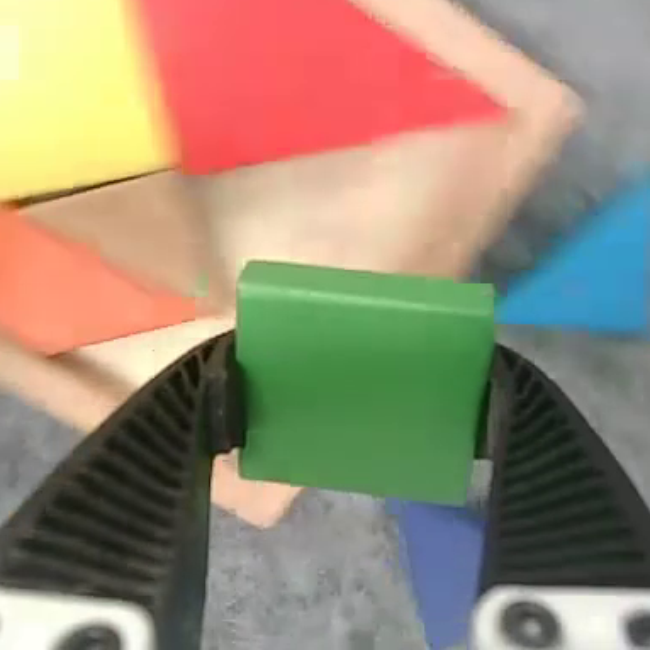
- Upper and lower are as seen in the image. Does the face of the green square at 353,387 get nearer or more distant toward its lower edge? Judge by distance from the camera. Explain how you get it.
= Normal (right, down, forward): x=-0.16, y=0.45, z=-0.88
Result: more distant
